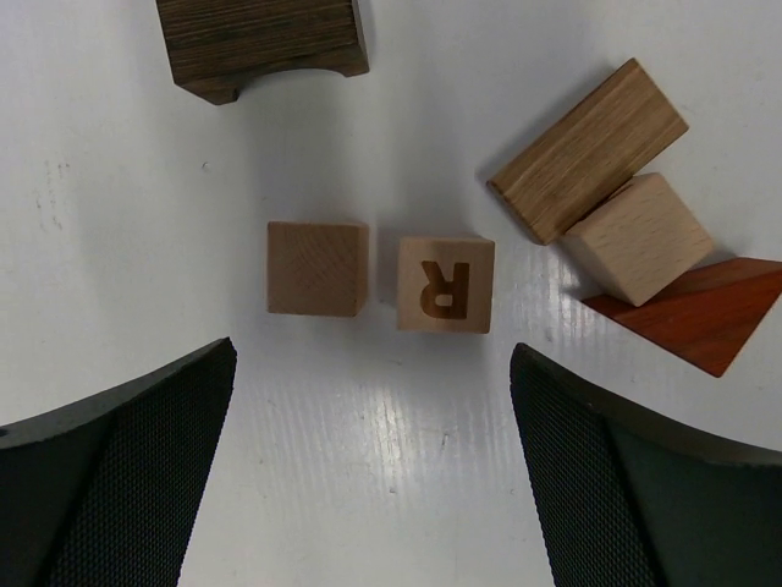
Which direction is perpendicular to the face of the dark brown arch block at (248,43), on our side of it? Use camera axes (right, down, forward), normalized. x=-0.06, y=0.19, z=-0.98
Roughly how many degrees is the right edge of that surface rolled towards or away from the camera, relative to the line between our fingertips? towards the camera by 3 degrees
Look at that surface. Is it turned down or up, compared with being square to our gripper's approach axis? up
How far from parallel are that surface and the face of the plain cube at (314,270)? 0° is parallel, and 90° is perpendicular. 2 degrees
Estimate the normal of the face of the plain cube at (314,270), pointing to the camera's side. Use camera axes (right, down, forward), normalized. x=-0.08, y=0.15, z=-0.99
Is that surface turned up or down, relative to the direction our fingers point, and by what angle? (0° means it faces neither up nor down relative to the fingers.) up by 41 degrees
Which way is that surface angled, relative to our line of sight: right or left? left
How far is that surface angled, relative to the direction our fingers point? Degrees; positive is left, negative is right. 5
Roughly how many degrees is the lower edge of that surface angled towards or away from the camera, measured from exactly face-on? away from the camera by 6 degrees
